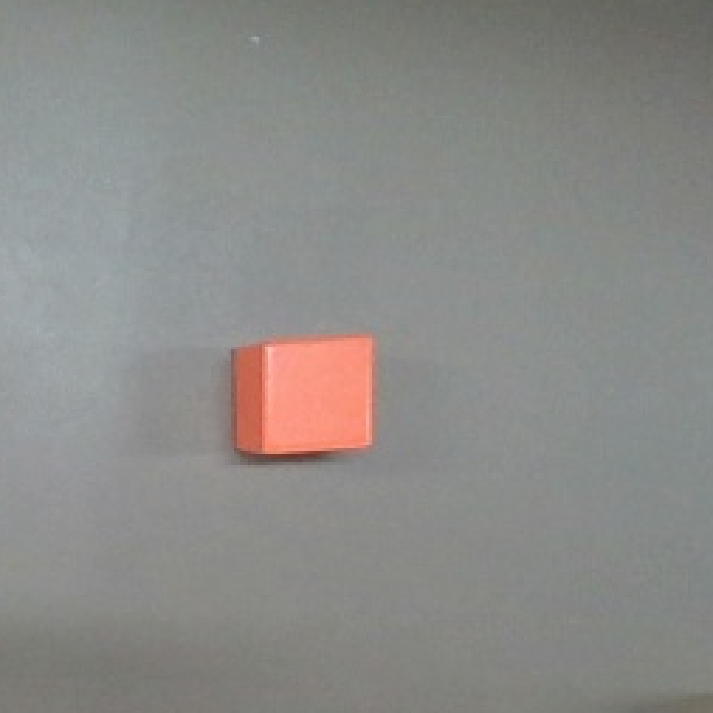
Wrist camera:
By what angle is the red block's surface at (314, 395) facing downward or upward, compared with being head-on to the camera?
2 deg up
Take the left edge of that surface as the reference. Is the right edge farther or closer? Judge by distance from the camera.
farther
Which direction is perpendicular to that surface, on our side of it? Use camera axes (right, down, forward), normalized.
(0.38, -0.06, -0.92)
